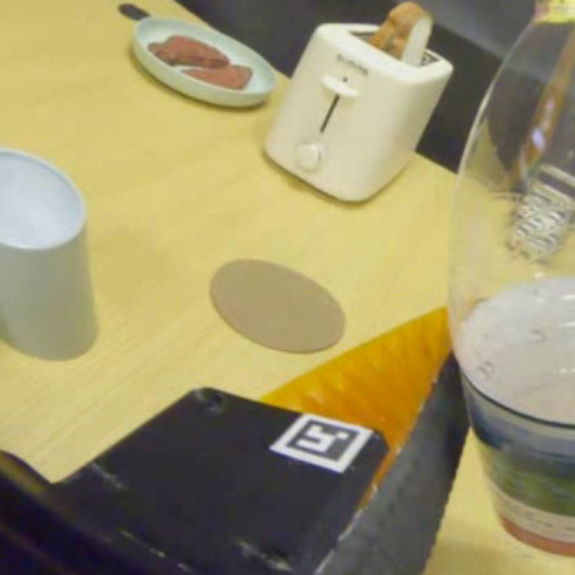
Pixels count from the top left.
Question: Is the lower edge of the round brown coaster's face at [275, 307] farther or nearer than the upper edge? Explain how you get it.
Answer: Normal (right, down, forward): (0.25, -0.69, -0.68)
Result: Nearer

